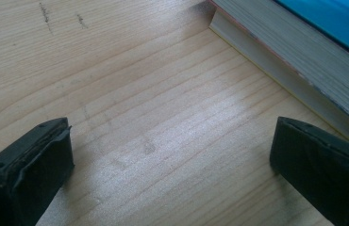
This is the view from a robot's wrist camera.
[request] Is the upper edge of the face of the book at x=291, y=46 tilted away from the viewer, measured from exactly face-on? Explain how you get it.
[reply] Normal (right, down, forward): x=-0.79, y=0.46, z=-0.41
Result: no
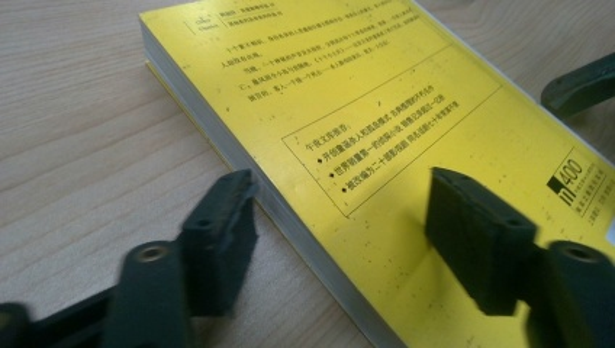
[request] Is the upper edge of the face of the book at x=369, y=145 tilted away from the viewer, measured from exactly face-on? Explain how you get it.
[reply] Normal (right, down, forward): x=0.27, y=-0.46, z=-0.84
Result: yes
